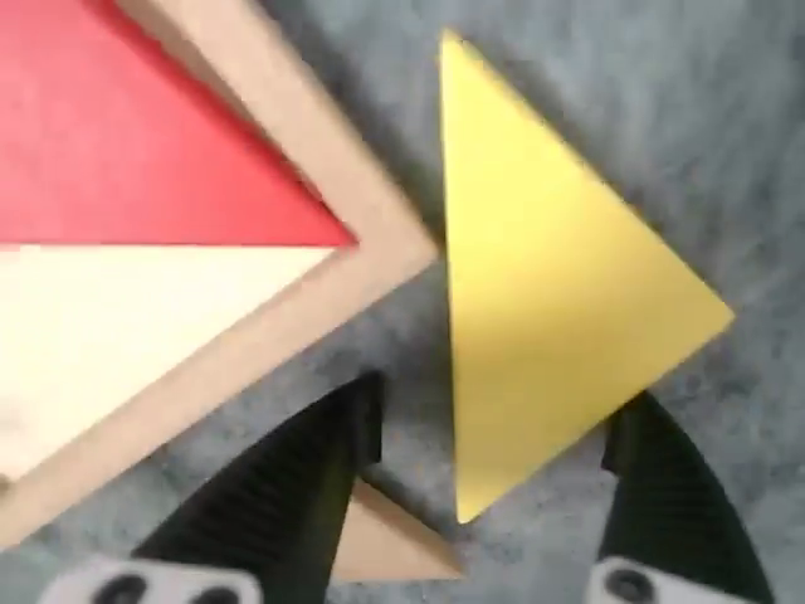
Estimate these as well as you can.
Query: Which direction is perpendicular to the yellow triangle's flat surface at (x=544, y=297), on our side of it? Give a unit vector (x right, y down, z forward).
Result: [-0.02, 0.46, -0.89]
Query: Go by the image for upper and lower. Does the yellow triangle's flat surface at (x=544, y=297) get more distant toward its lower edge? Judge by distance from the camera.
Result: Yes.
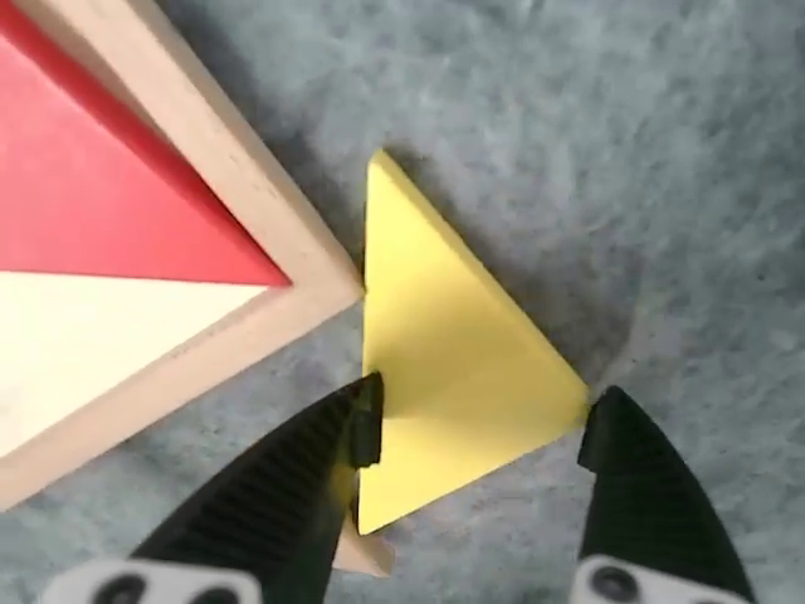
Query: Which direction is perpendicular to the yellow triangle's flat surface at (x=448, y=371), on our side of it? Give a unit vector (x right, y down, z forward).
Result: [-0.15, 0.48, -0.87]
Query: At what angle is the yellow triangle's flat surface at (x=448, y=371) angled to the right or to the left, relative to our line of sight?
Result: 6° left.
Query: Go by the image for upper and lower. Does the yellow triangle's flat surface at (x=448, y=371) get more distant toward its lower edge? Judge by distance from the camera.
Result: Yes.
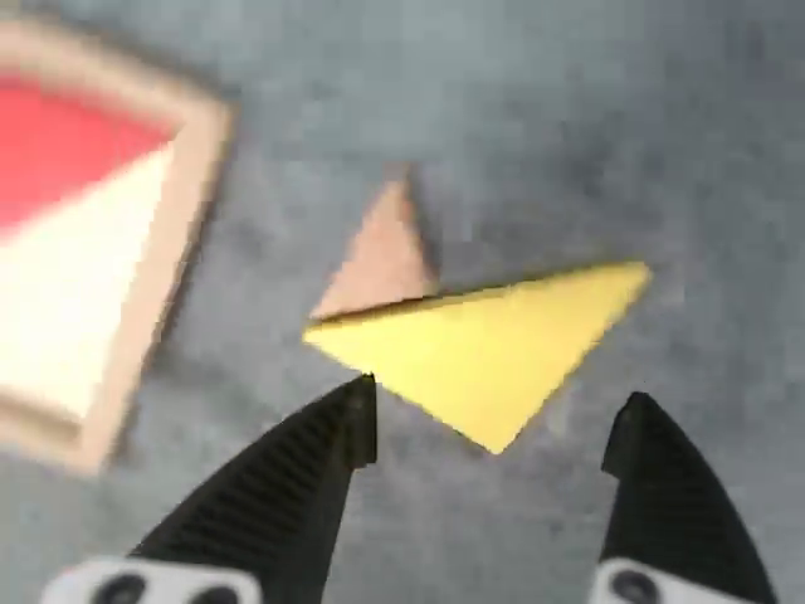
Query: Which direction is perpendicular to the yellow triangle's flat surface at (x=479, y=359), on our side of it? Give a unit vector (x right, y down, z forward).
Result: [-0.08, 0.32, -0.94]
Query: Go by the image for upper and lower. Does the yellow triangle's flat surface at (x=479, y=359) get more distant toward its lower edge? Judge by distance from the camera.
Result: Yes.
